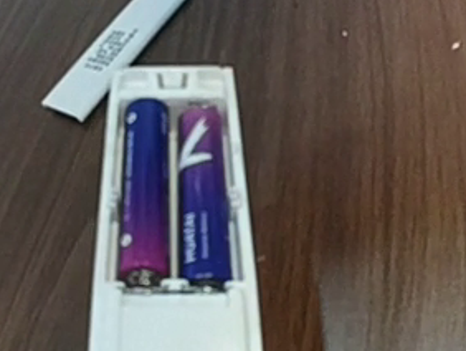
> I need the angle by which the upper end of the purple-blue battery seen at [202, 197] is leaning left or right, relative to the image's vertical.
2 degrees left
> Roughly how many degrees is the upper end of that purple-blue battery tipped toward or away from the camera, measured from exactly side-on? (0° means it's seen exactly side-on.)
37 degrees away from the camera
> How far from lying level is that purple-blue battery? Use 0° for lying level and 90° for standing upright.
1 degree
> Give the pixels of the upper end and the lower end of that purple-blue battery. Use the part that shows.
[198, 106] and [205, 287]
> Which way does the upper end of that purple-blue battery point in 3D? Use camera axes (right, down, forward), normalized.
(-0.07, -0.79, 0.61)
